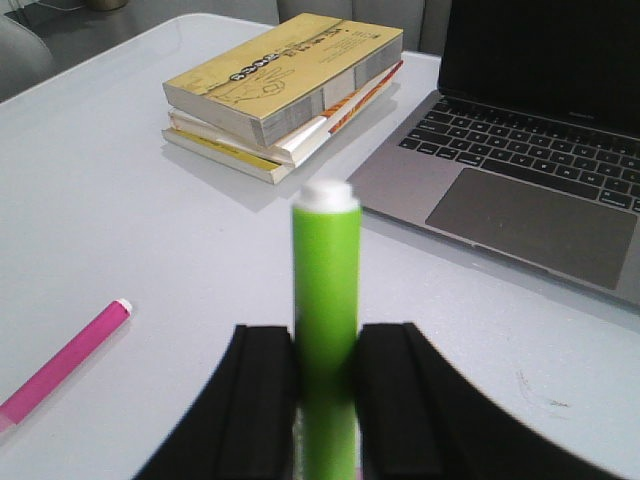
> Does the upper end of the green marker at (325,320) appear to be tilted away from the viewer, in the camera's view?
No
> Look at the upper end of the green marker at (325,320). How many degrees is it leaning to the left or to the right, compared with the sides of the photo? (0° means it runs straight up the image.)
0°
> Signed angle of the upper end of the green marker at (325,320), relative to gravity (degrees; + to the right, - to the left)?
8
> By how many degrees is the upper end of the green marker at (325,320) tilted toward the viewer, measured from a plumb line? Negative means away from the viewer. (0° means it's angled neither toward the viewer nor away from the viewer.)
-25
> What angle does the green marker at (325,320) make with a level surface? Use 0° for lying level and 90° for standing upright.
64°
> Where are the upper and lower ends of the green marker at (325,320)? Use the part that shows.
(325,180) and (326,479)
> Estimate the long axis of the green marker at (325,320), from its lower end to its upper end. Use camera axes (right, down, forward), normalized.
[-0.01, -0.94, -0.33]
